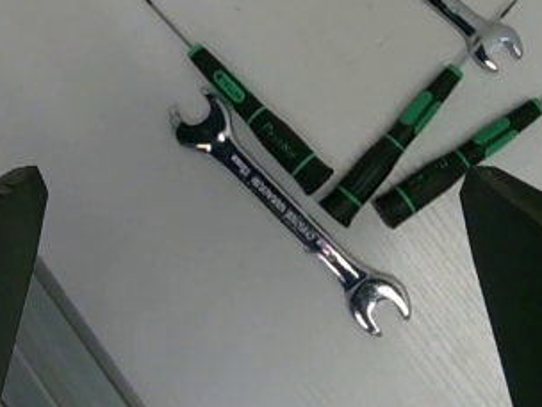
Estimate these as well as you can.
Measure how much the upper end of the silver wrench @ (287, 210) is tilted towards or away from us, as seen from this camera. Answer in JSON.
{"direction": "away", "degrees": 1}
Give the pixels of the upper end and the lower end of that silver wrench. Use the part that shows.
(179, 102) and (402, 326)
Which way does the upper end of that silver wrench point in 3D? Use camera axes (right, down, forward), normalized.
(-0.71, -0.70, 0.05)
